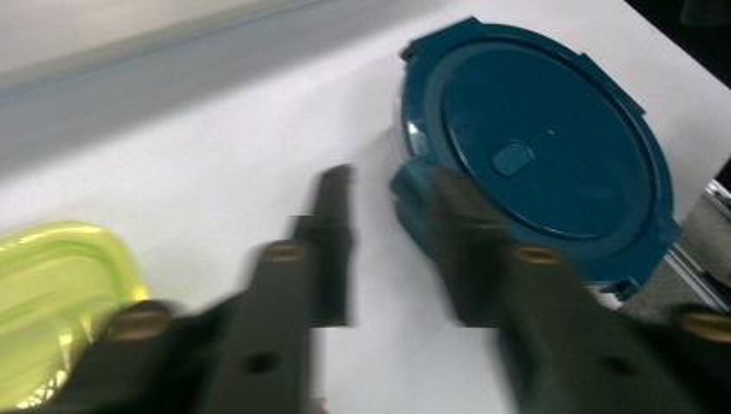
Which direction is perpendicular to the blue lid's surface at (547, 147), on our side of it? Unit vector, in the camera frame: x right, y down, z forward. [0.25, -0.42, -0.87]
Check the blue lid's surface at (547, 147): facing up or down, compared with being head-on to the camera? Up
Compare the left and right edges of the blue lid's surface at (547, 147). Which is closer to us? Left
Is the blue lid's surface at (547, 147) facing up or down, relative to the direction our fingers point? Up
